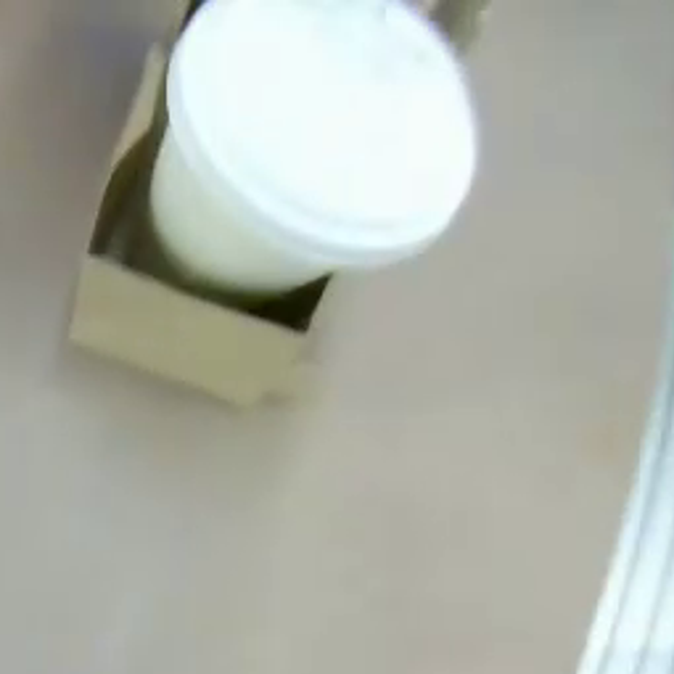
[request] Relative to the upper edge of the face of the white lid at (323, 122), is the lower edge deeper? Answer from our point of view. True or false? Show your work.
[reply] Normal (right, down, forward): [0.35, -0.14, -0.93]
Result: False
